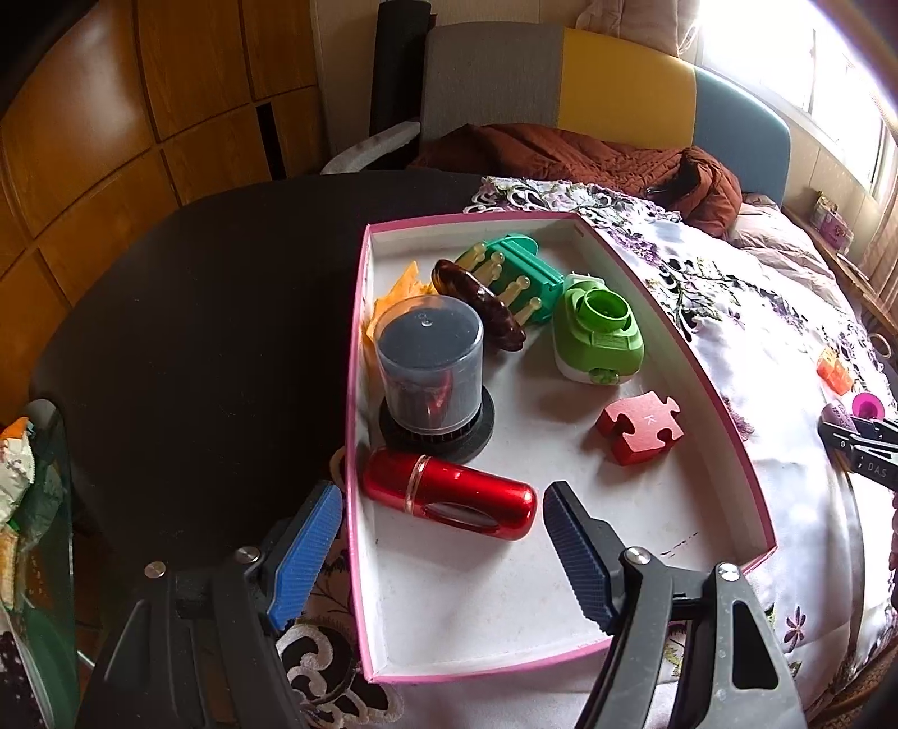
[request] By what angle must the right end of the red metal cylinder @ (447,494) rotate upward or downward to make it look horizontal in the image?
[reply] Turn it up by 16 degrees
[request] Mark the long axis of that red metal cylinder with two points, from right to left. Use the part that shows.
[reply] (534,517) and (360,468)
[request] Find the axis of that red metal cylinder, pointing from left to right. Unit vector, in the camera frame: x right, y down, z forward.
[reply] [0.96, 0.23, -0.15]
